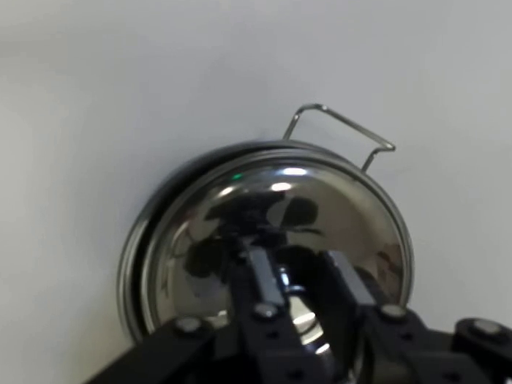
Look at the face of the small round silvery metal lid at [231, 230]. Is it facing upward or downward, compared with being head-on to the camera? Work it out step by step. Normal (right, down, forward): x=0.18, y=0.16, z=-0.97
Result: Down
